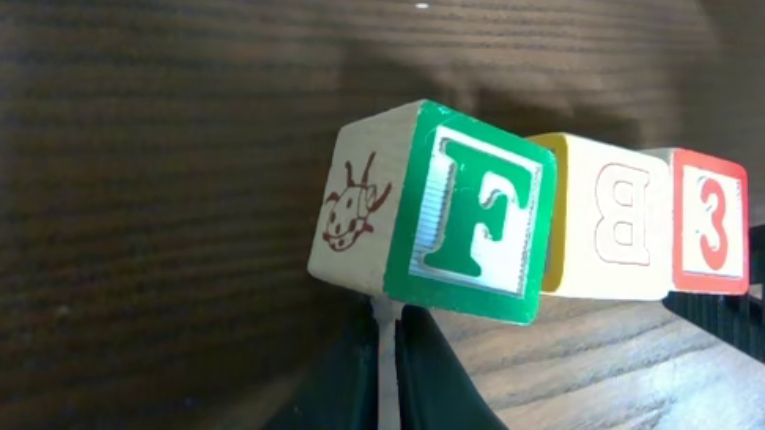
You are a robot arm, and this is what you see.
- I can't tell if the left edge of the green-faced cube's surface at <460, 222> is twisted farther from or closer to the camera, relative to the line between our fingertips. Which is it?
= closer
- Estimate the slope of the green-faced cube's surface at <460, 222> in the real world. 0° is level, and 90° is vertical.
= 5 degrees
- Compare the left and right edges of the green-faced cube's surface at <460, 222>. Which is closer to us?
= left
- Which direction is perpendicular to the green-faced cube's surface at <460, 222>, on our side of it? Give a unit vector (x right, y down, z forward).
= [0.39, 0.01, -0.92]
